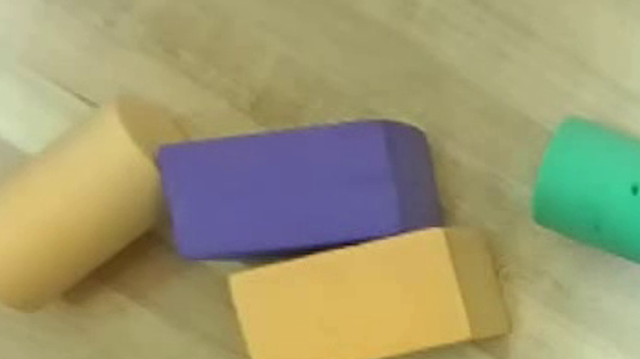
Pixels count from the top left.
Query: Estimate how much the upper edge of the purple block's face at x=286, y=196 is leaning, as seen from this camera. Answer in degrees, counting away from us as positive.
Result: 5
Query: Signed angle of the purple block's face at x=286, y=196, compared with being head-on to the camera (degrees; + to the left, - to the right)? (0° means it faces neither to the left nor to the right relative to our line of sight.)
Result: 24
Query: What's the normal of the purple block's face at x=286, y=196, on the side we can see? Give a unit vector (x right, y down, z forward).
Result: [-0.39, -0.09, -0.92]
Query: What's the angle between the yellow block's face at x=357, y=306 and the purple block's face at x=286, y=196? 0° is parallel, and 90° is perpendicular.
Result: 6°.
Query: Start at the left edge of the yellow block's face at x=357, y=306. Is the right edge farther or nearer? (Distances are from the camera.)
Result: Nearer.
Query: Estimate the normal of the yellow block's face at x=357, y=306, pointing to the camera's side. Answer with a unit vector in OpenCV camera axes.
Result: [-0.41, 0.01, -0.91]
